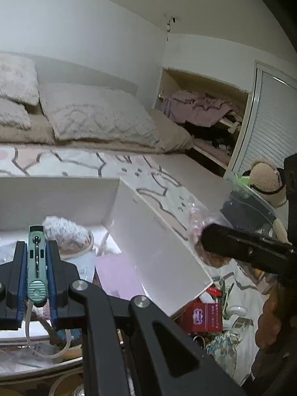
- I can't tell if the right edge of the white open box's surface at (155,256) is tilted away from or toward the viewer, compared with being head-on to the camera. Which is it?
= Toward
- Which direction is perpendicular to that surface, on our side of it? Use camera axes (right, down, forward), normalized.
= [-0.66, 0.03, -0.75]
